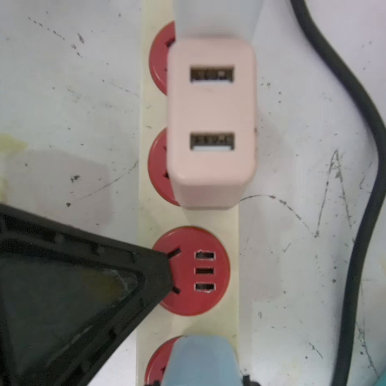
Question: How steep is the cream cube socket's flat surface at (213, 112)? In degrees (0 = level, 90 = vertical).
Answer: 5°

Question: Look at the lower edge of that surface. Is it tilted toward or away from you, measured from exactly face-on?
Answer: Toward me

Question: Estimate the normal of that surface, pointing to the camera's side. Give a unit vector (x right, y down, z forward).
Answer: (-0.01, -0.23, -0.97)

